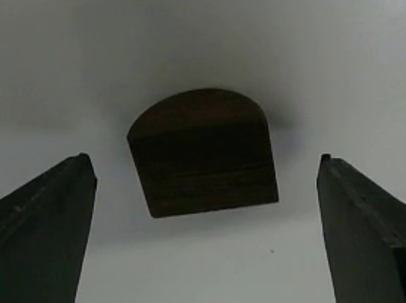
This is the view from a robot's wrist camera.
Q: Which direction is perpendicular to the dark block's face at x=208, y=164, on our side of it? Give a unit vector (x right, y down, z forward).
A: [-0.01, 0.60, -0.80]
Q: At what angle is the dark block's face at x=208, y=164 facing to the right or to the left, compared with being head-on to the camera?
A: 0°.
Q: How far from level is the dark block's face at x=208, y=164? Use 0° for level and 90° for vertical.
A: 4°.
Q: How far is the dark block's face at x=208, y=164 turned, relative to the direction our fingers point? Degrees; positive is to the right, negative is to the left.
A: 1
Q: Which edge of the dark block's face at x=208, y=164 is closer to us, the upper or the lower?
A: The upper edge.
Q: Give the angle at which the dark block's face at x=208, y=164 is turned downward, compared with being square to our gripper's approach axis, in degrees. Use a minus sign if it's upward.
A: -19
